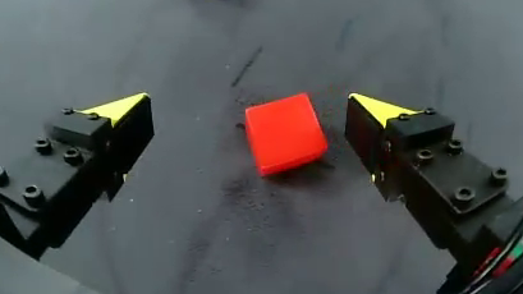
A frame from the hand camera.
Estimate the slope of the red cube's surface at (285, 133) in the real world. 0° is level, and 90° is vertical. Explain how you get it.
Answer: Normal (right, down, forward): [0.03, -0.20, -0.98]
Up: [0.04, -0.24, -0.97]
Result: 2 degrees
